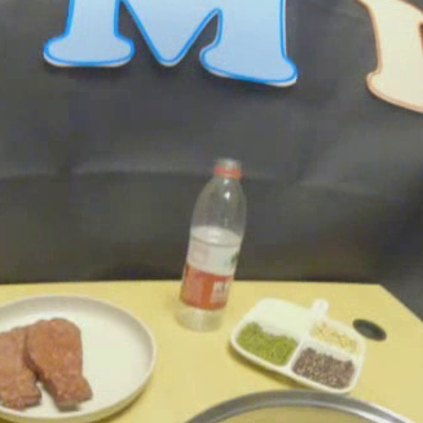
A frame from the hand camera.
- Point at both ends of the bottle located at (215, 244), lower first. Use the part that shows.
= (195, 329) and (232, 159)
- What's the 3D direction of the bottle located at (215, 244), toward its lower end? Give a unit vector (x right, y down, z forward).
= x=-0.18, y=0.98, z=0.10
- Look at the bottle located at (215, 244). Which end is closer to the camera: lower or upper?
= Upper.
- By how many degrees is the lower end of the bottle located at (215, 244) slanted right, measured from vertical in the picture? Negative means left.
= -12
